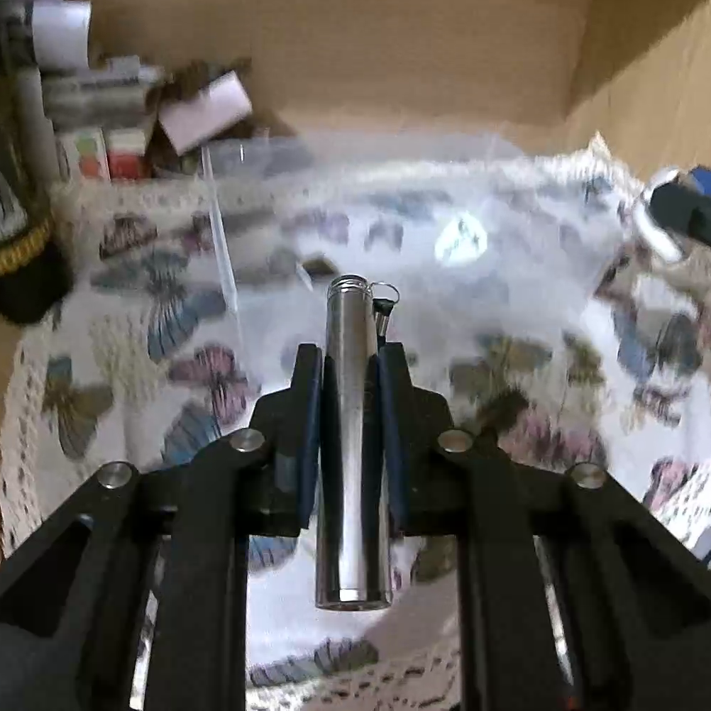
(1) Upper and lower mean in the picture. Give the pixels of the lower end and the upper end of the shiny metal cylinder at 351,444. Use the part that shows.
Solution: 356,610 and 347,275
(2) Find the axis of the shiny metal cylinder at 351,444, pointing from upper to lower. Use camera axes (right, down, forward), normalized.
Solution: (0.03, 0.84, -0.55)
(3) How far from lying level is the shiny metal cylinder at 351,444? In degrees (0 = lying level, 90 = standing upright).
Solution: 5°.
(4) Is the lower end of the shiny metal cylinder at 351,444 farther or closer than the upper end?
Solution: Closer.
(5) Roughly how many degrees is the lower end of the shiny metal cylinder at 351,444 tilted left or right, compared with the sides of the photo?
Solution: 2° right.
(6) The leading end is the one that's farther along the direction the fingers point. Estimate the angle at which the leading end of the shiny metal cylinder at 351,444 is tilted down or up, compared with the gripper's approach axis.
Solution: 27° up.
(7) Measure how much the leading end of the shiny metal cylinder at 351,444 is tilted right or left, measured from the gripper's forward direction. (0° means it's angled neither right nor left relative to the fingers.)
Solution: 1° left.
